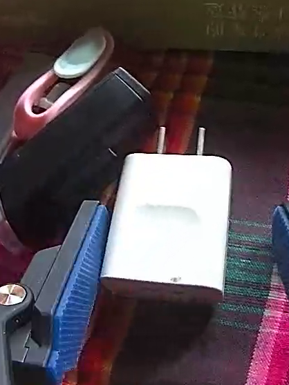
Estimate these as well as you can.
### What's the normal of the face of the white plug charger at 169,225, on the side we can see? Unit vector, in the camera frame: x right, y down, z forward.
x=-0.12, y=-0.48, z=-0.87

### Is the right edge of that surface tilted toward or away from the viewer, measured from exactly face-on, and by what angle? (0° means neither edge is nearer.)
4 degrees toward the viewer

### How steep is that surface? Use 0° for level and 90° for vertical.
5 degrees

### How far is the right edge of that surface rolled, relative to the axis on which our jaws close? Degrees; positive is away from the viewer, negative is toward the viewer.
-2

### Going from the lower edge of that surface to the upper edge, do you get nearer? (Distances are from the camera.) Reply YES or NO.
NO

